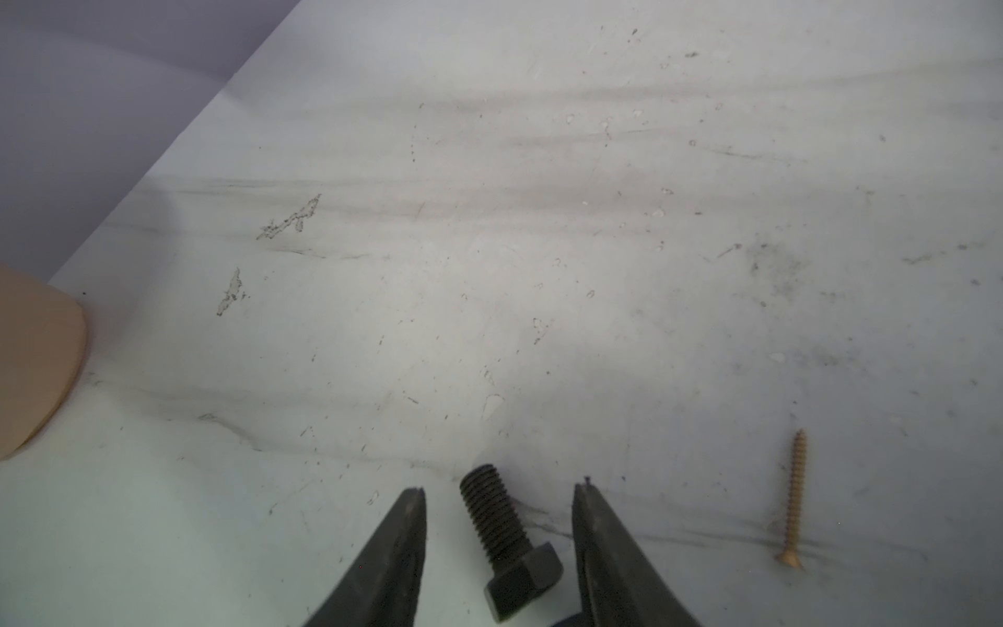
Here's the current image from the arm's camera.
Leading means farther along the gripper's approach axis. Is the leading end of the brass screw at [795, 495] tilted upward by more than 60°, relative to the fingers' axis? No.
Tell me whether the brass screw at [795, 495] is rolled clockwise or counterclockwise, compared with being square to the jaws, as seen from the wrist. Clockwise.
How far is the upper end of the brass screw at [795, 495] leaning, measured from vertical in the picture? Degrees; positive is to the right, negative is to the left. 5
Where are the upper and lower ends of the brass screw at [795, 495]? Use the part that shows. [801, 429] and [789, 566]
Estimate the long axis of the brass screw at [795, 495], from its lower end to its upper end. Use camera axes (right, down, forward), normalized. (0.32, -0.91, 0.24)
